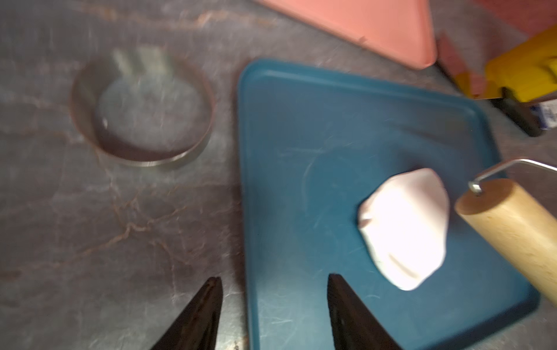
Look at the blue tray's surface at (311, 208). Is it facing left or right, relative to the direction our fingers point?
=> right
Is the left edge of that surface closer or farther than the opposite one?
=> closer
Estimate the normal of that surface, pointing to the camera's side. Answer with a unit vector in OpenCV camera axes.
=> [0.35, -0.22, -0.91]
